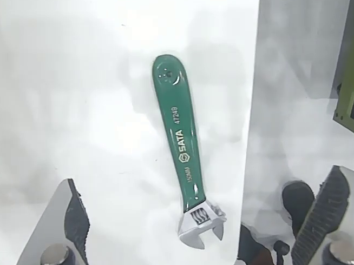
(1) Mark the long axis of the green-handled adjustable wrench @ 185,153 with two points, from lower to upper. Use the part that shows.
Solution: 205,248 and 164,54
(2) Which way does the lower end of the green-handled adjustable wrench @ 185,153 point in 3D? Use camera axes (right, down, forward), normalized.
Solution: (0.19, 0.92, 0.35)
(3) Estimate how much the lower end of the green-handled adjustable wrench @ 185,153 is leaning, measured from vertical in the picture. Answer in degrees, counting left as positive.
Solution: -12
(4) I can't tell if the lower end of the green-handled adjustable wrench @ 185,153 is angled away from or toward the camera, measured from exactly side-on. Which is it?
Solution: away
